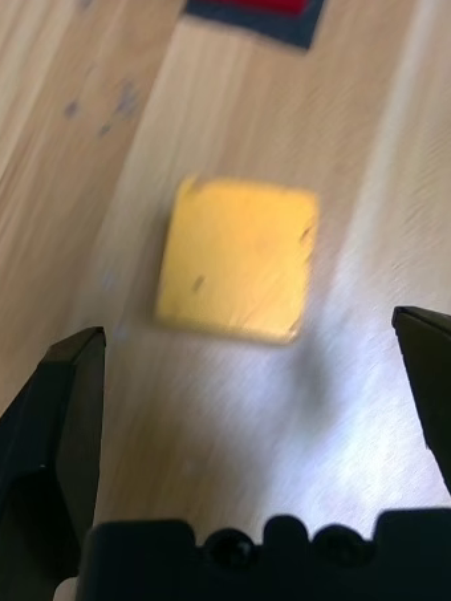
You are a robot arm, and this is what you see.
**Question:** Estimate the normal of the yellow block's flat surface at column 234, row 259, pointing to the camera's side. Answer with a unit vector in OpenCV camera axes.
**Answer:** [0.02, -0.15, -0.99]

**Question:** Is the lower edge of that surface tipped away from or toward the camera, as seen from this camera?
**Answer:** toward

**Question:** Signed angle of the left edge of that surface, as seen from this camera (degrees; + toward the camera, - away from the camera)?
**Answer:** 2

